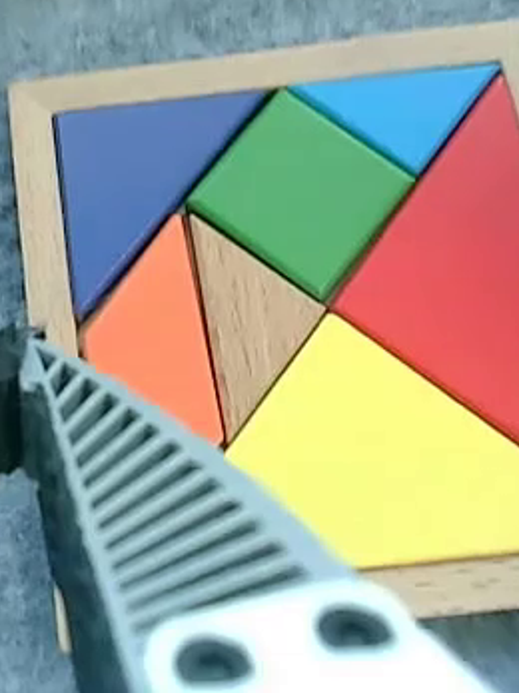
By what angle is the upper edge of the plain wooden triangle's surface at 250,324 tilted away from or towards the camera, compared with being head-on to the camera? 14° away.
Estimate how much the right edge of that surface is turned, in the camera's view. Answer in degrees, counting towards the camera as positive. -7
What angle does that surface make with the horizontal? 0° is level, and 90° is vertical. 0°.
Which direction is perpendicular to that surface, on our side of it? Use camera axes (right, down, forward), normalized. [0.14, -0.21, -0.97]
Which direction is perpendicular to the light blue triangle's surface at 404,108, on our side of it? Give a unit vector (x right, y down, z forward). [0.12, -0.23, -0.96]
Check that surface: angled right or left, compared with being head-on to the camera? Right.
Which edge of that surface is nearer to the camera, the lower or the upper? Lower.
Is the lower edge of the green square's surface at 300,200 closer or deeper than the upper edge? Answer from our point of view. Closer.
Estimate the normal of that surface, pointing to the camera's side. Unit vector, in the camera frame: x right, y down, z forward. [0.13, -0.22, -0.97]
